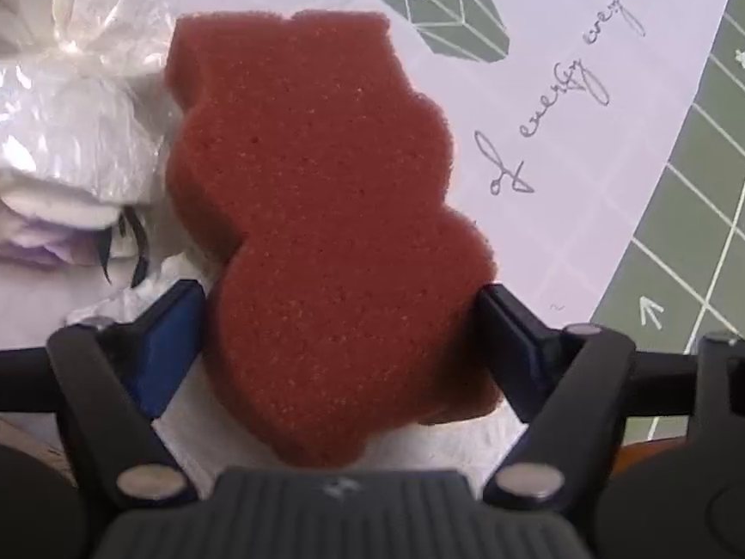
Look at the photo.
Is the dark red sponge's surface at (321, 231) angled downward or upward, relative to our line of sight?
Upward.

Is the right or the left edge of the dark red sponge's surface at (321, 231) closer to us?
The left edge.

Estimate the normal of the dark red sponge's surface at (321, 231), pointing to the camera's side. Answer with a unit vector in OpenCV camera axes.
(0.33, -0.28, -0.90)

